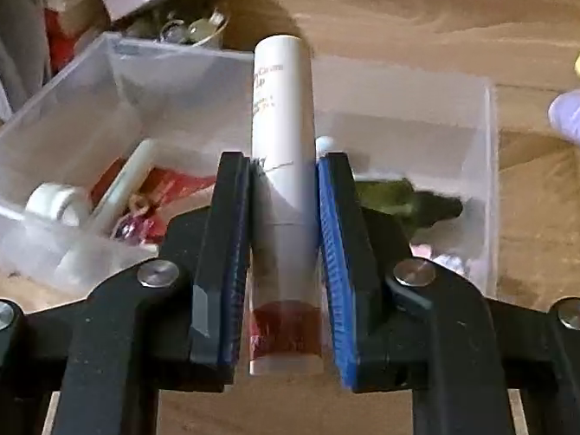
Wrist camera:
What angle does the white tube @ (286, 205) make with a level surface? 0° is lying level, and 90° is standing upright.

22°

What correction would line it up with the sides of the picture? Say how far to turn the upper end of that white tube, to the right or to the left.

turn it 1° to the right

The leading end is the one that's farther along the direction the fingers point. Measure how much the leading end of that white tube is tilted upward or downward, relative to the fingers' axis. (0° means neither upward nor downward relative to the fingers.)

37° upward

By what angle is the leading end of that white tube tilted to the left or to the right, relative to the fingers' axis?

0°

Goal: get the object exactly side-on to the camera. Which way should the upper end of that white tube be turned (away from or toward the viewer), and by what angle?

turn it 23° toward the viewer

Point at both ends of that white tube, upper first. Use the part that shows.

(284, 35) and (287, 373)

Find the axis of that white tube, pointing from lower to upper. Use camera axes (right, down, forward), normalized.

[-0.01, -0.94, 0.33]

